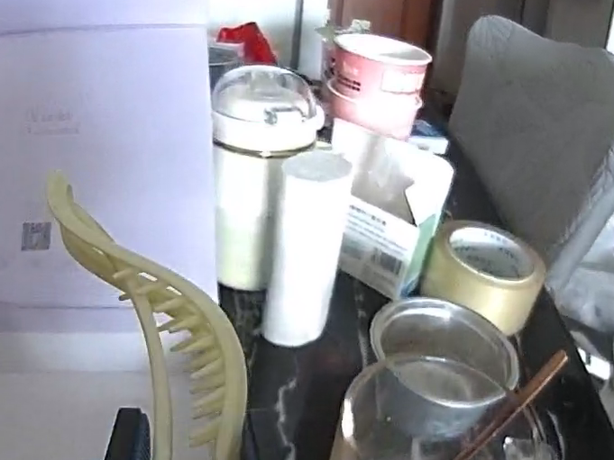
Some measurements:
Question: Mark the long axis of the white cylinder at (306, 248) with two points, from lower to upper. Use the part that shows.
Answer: (293, 348) and (316, 148)

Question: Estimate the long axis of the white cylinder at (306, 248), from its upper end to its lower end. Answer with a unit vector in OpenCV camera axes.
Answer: (-0.10, 0.86, 0.50)

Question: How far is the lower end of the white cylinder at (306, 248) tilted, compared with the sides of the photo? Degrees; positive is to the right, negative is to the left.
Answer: -7

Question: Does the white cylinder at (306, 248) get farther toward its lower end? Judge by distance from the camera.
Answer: Yes

